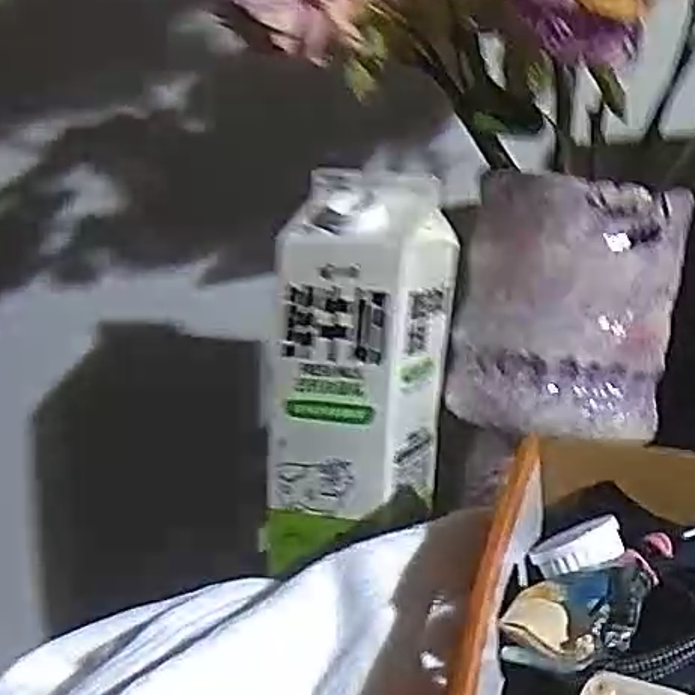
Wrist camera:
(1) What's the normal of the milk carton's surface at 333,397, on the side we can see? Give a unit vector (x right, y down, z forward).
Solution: (-0.38, 0.13, -0.91)
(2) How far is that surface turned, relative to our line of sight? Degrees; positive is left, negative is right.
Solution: 23
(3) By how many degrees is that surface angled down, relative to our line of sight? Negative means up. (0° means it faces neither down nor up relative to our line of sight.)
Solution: 11
